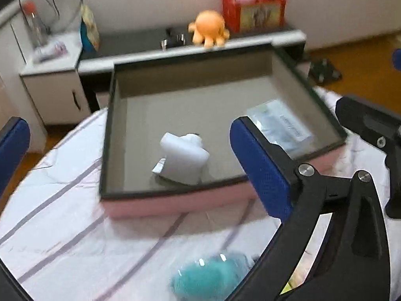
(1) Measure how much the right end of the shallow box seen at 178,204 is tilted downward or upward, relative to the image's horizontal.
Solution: 8 degrees up
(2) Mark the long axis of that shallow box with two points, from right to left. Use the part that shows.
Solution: 255,188 and 100,210
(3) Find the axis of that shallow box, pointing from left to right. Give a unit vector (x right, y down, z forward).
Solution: x=0.98, y=-0.16, z=0.13
